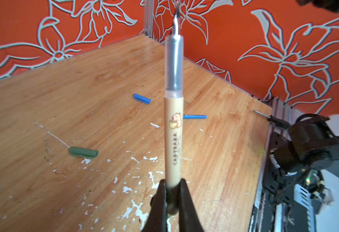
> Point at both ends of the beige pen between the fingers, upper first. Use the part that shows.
[174, 4] and [172, 214]
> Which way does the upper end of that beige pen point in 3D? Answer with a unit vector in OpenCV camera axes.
(0.00, -0.96, -0.27)
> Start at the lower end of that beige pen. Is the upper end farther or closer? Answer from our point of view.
closer
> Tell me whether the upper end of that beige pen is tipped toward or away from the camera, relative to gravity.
away
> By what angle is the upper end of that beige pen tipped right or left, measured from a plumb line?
20 degrees left
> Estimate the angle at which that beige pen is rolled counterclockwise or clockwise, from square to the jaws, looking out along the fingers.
0 degrees
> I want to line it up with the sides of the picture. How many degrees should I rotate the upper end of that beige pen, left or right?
turn it 1 degree left
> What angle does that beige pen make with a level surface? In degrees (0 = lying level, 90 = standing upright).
53 degrees
